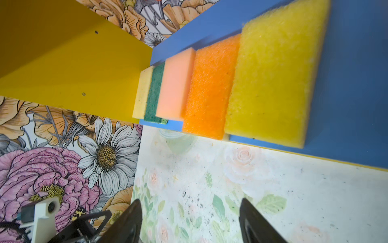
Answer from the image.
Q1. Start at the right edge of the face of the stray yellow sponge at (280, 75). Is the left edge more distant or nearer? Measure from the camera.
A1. more distant

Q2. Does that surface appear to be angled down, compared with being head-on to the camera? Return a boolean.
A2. false

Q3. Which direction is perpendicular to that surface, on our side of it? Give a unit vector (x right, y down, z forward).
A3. [-0.70, -0.19, -0.69]

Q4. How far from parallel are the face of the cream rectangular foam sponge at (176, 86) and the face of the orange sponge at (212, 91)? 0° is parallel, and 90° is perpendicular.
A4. 0°

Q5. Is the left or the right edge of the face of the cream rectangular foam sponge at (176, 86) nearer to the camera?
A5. right

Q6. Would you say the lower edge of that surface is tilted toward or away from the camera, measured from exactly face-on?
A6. toward

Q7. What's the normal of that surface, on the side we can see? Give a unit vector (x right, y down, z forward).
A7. [-0.69, -0.19, -0.70]

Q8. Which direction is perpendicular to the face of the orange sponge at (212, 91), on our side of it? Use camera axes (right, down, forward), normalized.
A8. [-0.69, -0.19, -0.70]

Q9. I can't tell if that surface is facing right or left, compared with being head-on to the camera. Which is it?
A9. left

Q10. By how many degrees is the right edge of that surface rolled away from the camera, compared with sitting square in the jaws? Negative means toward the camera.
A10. -46

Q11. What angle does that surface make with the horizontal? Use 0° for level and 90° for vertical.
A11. 1°

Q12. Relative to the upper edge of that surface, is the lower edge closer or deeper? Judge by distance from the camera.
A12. closer

